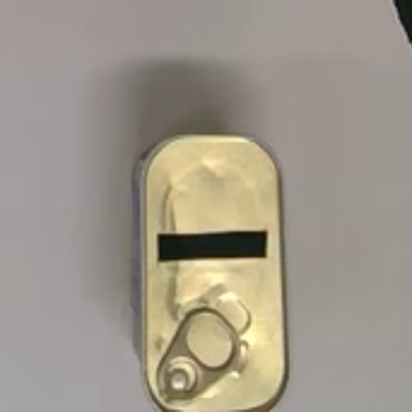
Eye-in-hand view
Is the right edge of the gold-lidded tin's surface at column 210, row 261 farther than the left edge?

Yes

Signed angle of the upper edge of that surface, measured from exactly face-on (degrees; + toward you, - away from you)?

7

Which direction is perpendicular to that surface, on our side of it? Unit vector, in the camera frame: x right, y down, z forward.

(0.17, 0.07, -0.98)

